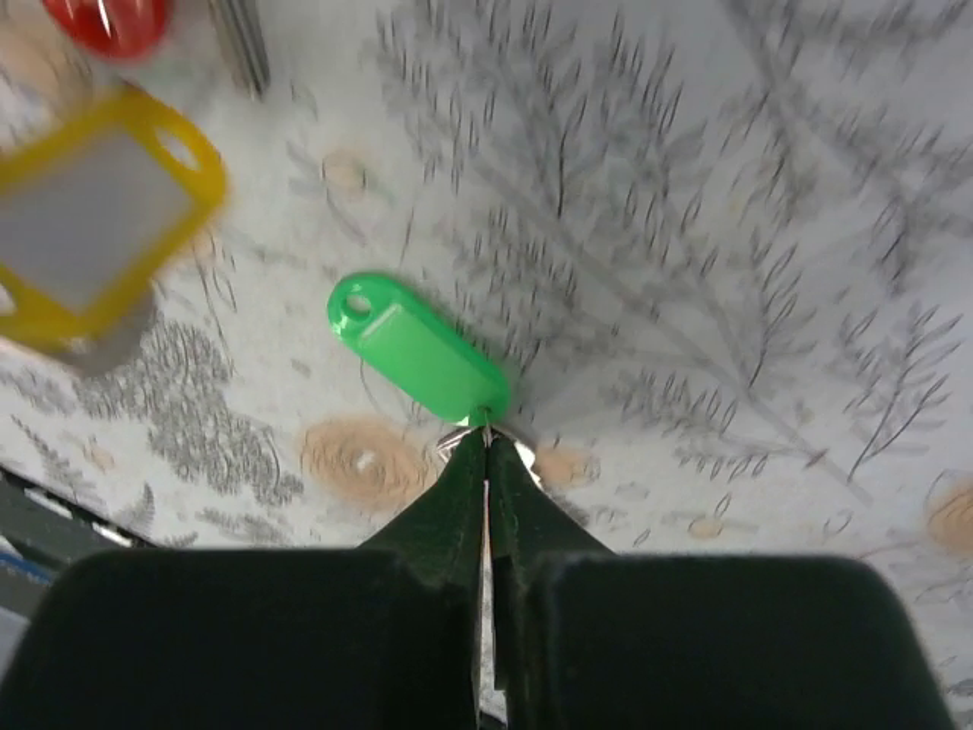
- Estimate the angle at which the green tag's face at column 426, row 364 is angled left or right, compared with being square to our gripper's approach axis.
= 8 deg left
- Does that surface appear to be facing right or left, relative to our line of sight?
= left
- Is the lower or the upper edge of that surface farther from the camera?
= the lower edge
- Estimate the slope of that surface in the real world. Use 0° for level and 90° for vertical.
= 2 deg
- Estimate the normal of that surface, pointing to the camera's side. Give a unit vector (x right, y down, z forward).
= x=-0.14, y=0.63, z=-0.76
